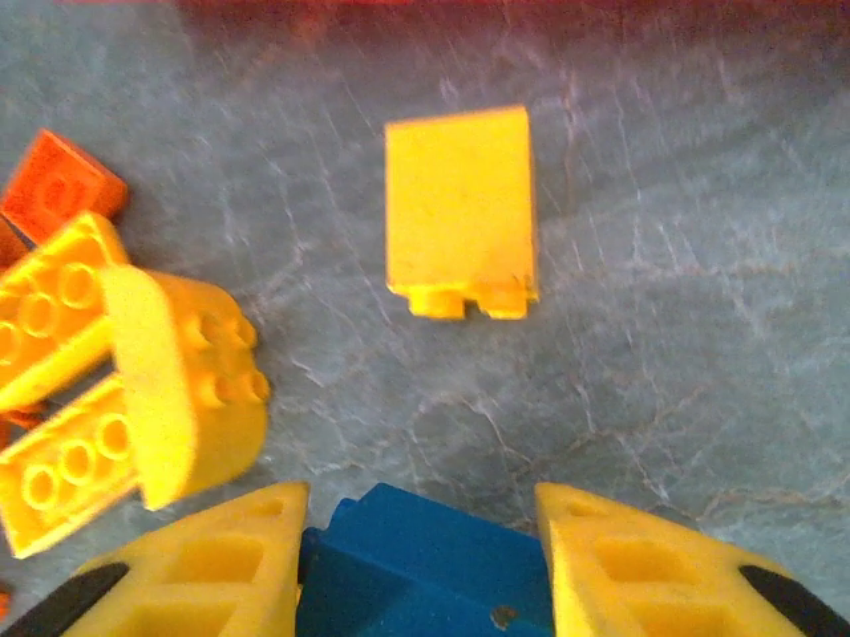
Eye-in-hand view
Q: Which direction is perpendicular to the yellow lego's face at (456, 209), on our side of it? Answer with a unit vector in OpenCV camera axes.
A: [-0.27, -0.06, -0.96]
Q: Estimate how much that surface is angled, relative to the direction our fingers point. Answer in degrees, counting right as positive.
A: -17
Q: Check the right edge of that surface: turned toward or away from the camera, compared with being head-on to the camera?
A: Toward
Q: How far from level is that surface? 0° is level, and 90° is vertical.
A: 1°
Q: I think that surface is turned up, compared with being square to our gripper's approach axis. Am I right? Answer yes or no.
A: Yes
